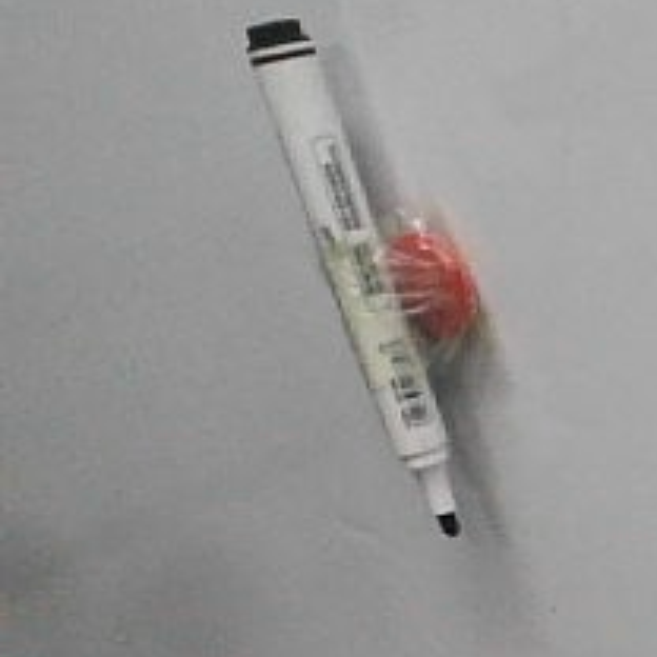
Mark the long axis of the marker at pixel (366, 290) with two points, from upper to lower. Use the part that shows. (272, 21) and (452, 536)
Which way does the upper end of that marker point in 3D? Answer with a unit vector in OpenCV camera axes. (-0.29, -0.94, -0.17)
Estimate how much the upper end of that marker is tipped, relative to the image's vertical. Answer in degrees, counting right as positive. -19
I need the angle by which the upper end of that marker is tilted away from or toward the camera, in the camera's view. 9 deg toward.
